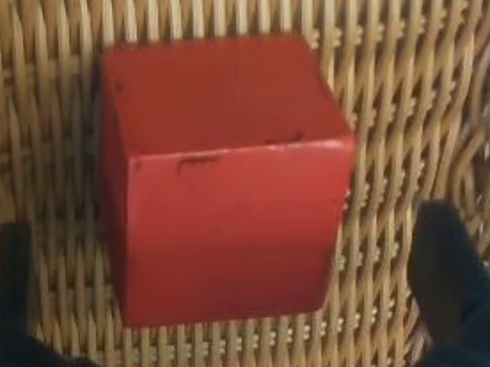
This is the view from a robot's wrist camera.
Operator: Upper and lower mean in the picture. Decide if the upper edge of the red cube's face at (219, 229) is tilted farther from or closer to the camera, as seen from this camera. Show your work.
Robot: Normal (right, down, forward): [0.24, 0.56, -0.79]
Result: closer
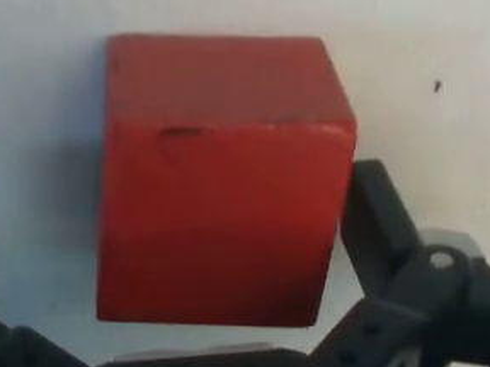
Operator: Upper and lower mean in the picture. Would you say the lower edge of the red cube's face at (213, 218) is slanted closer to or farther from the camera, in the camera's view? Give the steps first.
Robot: Normal (right, down, forward): [0.10, 0.47, -0.88]
Result: farther
